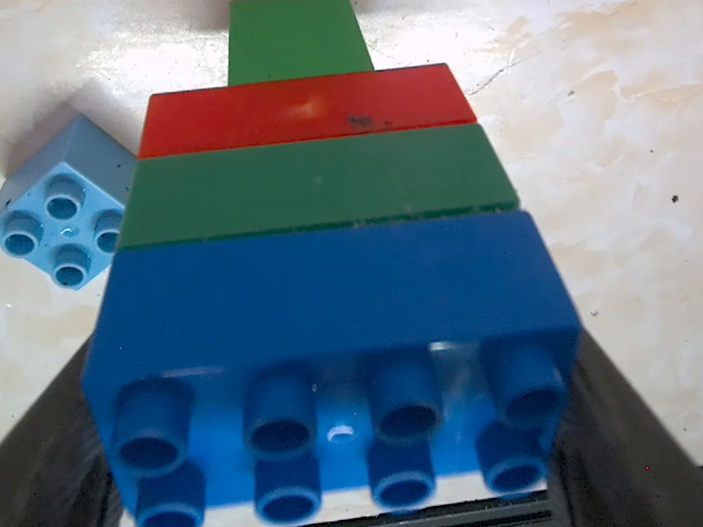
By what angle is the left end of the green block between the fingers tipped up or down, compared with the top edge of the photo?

6 deg down.

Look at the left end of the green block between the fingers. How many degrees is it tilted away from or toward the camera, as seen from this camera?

5 deg toward.

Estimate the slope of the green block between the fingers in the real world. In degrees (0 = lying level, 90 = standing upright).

1 deg.

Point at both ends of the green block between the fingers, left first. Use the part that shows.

(118, 208) and (512, 163)

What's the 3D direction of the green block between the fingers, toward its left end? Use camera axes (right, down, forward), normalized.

[-0.99, 0.12, -0.12]

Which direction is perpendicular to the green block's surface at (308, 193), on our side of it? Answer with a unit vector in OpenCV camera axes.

[0.01, -0.67, -0.74]

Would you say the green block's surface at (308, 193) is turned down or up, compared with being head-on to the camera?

Up.

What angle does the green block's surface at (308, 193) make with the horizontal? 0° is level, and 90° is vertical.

90 deg.

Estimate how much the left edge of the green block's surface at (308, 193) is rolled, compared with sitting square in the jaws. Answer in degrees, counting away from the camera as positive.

1

